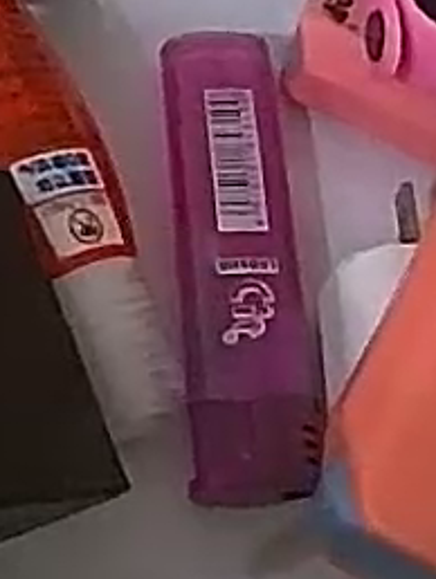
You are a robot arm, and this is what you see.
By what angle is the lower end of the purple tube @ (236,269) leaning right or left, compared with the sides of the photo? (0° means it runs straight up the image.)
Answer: 7 deg right
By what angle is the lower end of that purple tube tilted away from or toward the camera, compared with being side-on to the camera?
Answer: 24 deg toward the camera
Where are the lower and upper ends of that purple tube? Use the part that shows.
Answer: (260,507) and (205,31)
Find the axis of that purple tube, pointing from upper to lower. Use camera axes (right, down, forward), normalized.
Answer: [0.10, 0.92, -0.39]
